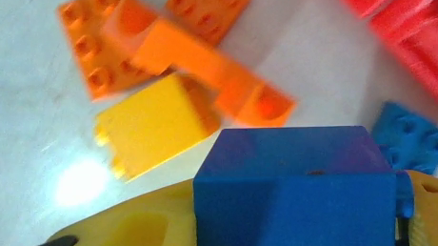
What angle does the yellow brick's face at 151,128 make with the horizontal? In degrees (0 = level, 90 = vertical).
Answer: 0 degrees
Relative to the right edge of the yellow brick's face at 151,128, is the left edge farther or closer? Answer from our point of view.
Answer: Farther
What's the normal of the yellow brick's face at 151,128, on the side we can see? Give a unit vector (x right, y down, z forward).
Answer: [-0.19, 0.12, -0.97]
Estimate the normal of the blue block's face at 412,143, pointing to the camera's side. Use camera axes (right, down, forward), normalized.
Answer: [-0.19, 0.09, -0.98]
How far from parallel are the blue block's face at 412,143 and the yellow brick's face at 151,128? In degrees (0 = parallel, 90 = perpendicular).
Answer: 1 degree
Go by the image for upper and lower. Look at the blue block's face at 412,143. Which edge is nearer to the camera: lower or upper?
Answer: The upper edge
